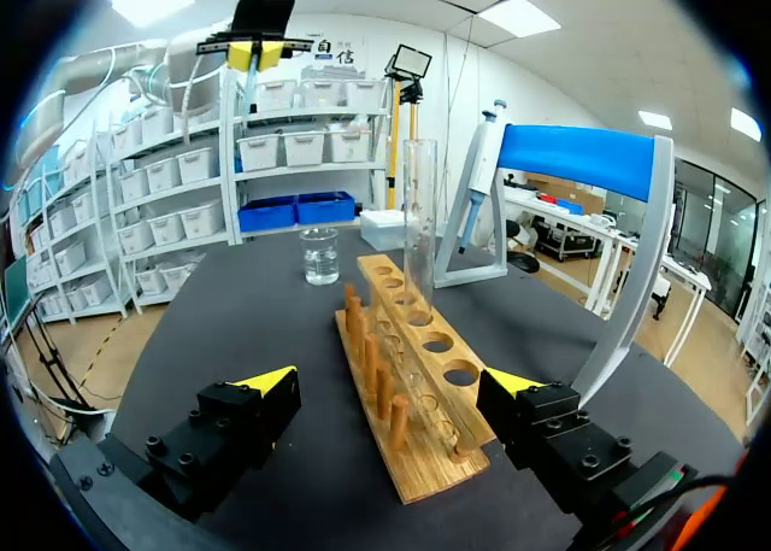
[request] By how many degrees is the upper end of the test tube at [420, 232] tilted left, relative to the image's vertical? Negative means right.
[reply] 0
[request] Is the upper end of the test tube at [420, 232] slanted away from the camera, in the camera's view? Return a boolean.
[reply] false
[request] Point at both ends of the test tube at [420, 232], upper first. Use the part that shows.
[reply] [419, 140] and [418, 325]
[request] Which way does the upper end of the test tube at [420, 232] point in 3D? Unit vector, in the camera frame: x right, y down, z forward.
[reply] x=-0.04, y=-0.90, z=-0.44
